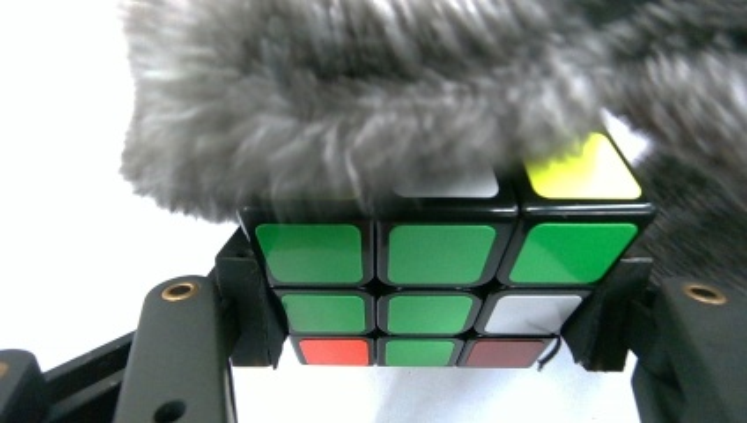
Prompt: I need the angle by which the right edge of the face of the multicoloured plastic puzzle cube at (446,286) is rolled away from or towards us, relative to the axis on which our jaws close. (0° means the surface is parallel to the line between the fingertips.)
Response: 2 degrees towards us

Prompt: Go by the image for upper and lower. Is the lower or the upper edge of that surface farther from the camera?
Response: The lower edge

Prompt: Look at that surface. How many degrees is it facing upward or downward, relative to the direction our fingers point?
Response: 25 degrees downward

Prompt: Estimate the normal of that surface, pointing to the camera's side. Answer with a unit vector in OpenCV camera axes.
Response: (-0.03, 0.69, -0.72)

